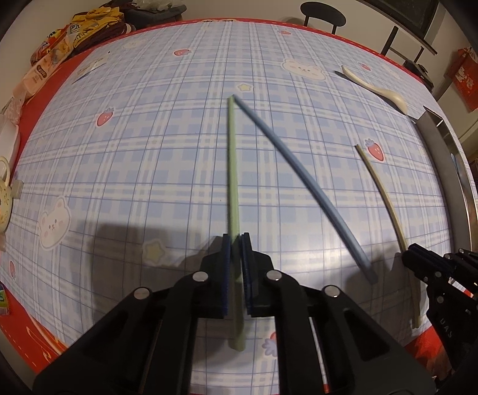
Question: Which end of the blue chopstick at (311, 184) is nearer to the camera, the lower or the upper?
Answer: The lower end.

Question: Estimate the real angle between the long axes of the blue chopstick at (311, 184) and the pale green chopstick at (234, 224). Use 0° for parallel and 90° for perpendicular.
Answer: 30 degrees.

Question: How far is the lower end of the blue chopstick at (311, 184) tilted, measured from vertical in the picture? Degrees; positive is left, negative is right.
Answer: -37

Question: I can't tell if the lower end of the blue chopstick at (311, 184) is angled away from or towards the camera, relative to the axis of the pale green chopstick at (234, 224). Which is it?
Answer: Away from the camera.

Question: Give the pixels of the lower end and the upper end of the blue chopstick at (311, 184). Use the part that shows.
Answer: (374, 284) and (232, 95)

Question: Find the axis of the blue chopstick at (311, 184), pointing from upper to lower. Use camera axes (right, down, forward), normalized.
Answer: [0.54, 0.80, -0.27]

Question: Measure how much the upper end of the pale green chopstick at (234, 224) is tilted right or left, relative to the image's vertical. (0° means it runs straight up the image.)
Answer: Left by 2 degrees.

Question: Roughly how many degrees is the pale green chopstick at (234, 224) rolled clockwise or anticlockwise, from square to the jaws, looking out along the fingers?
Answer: Anticlockwise by 3 degrees.

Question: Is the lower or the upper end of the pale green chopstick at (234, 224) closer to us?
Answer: The lower end.

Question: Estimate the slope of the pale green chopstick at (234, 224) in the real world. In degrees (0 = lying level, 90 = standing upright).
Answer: 0 degrees.

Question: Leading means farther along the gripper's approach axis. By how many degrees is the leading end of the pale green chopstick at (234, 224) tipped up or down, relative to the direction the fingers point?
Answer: Up by 54 degrees.

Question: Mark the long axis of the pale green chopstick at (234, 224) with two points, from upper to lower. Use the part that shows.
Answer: (229, 96) and (239, 351)

